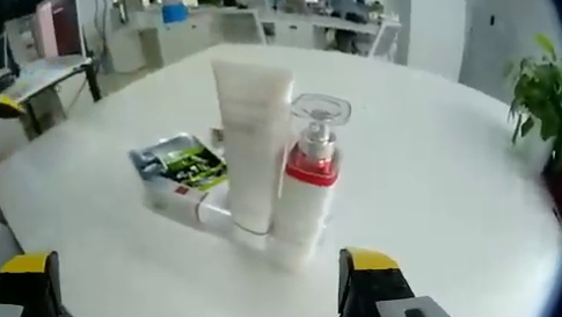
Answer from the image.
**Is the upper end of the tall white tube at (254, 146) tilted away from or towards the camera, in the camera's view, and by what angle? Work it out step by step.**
Ends: upper (253, 58); lower (249, 234)
Axis, lower to upper (right, down, forward): (0.08, -0.83, -0.55)
Result: 36° towards

